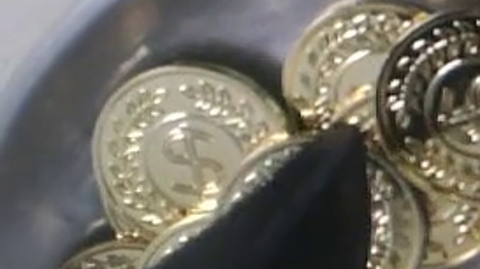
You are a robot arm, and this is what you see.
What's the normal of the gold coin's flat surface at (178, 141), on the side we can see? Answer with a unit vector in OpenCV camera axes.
(-0.34, 0.37, -0.86)
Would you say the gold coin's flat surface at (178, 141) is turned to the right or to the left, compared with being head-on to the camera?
left
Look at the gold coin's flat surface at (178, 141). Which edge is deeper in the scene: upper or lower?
lower
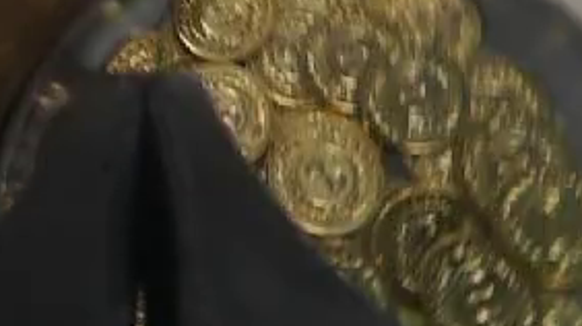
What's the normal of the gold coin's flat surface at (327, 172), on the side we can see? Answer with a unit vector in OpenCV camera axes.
(0.02, -0.19, -0.98)
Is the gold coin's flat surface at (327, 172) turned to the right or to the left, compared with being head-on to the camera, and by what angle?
3 degrees right
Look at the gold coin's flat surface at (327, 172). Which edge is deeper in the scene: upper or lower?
upper
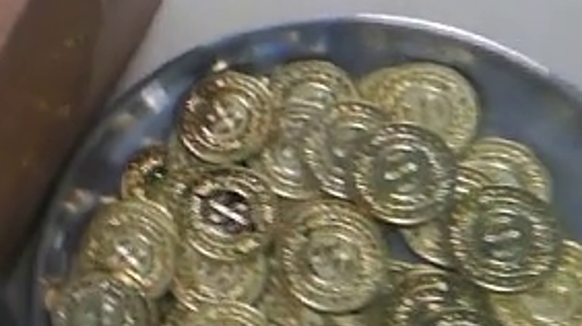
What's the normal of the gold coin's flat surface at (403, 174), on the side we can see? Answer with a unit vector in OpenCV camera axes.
(0.03, -0.16, -0.99)
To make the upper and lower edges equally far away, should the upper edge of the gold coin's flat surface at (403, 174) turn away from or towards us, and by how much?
turn it 9 degrees towards us
